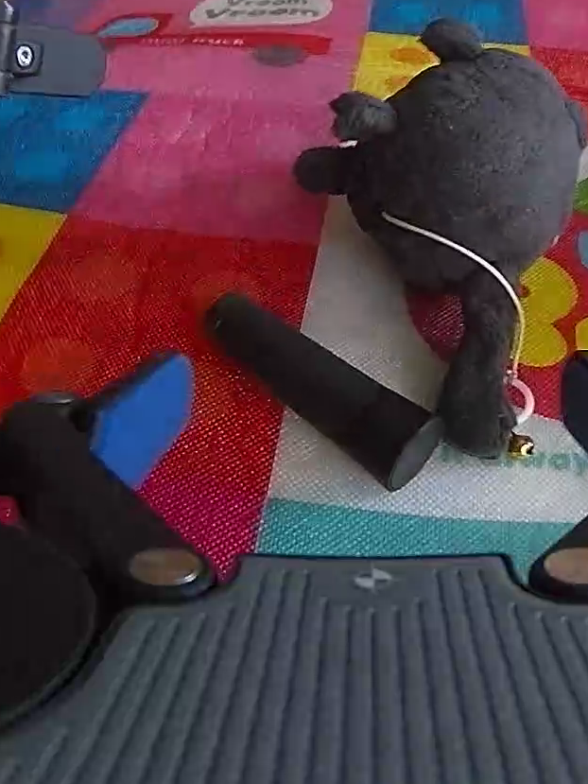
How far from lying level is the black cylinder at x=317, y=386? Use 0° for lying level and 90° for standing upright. 7 deg
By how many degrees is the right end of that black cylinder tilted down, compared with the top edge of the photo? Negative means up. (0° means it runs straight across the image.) 38
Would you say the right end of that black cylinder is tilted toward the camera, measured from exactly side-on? Yes
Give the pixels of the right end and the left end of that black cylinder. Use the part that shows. x=424, y=466 and x=213, y=303
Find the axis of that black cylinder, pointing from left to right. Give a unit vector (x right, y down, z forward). [0.65, 0.53, -0.54]
